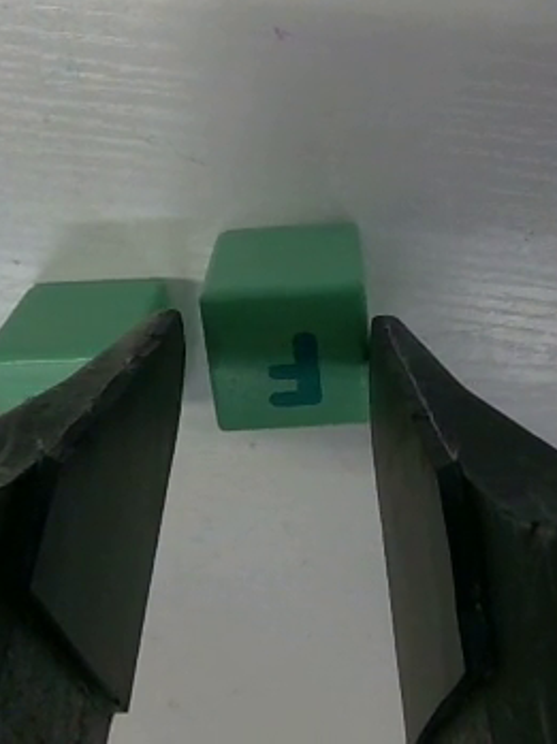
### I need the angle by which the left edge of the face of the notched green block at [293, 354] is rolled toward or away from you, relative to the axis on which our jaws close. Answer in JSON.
{"direction": "toward", "degrees": 1}

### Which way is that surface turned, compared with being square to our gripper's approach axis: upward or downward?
Up.

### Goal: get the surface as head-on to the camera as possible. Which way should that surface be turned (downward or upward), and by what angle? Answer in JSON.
{"turn": "up", "degrees": 26}

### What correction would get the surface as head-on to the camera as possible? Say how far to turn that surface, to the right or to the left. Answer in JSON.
{"turn": "none", "degrees": 0}

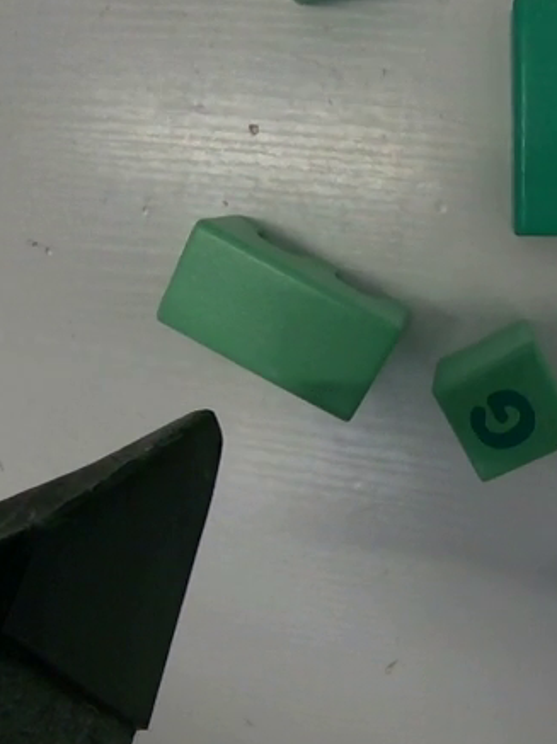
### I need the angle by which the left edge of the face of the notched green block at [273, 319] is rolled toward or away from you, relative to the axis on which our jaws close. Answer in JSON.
{"direction": "away", "degrees": 4}

